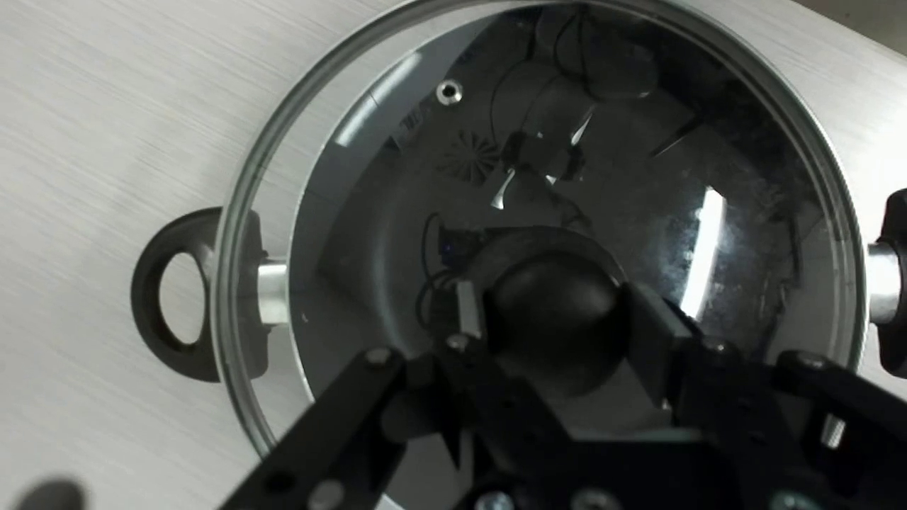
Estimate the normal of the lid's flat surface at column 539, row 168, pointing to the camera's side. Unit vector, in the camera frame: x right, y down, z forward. x=-0.04, y=0.06, z=-1.00
